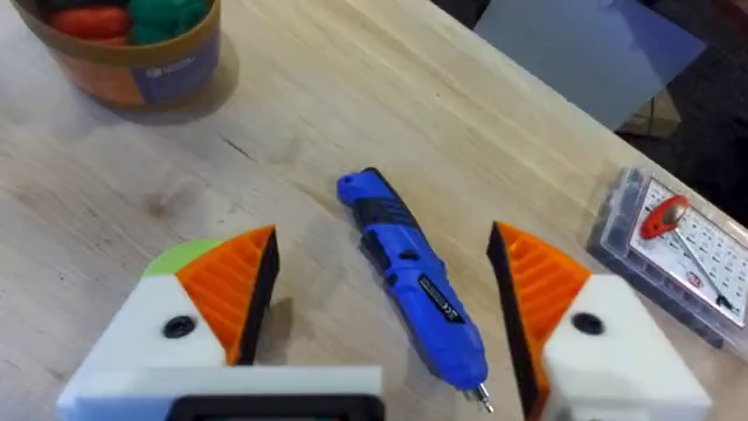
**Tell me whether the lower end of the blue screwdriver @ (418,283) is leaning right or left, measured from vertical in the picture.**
right

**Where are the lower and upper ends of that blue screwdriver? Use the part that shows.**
(490,412) and (354,169)

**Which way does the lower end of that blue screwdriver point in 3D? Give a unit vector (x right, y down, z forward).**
[0.47, 0.84, -0.29]

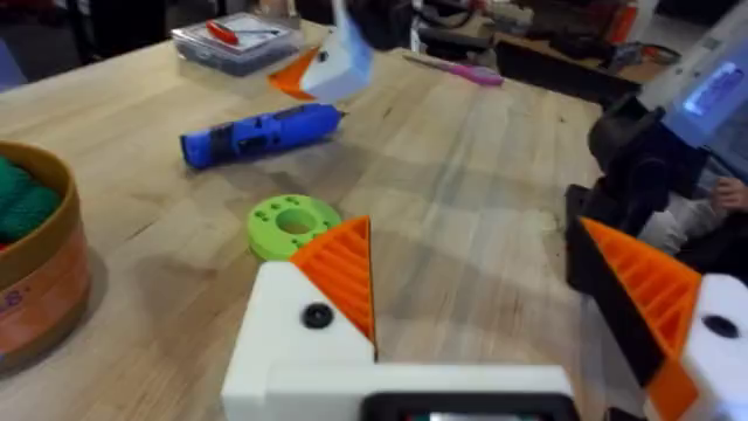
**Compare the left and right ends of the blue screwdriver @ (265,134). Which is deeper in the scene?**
the right end

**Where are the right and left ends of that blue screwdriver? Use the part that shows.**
(343,115) and (182,154)

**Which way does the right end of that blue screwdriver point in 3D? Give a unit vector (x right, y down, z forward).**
[0.78, -0.32, 0.54]

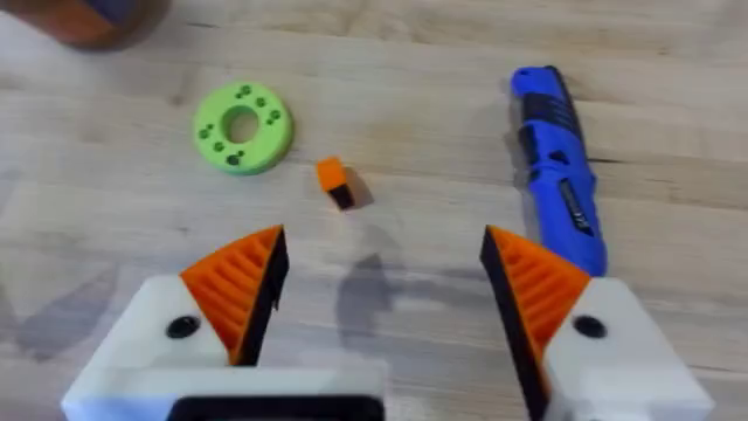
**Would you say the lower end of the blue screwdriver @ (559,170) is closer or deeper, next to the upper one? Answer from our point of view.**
closer

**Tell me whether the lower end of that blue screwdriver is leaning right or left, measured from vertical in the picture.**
right

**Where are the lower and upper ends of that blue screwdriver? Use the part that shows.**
(581,278) and (537,62)

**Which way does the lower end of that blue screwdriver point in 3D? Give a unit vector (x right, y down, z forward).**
[0.09, 0.97, -0.22]

